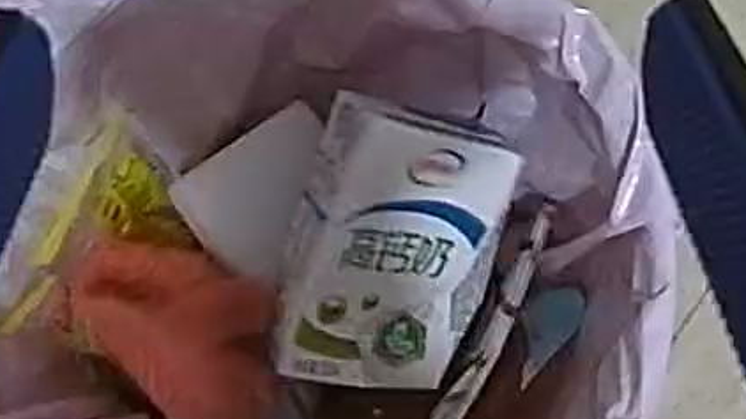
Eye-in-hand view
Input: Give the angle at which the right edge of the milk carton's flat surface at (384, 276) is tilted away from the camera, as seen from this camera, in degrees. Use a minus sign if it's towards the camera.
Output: 5
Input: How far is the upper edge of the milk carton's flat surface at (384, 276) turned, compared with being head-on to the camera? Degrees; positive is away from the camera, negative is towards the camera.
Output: -9
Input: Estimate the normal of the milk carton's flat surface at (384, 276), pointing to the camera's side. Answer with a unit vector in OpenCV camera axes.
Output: (0.08, 0.09, -0.99)
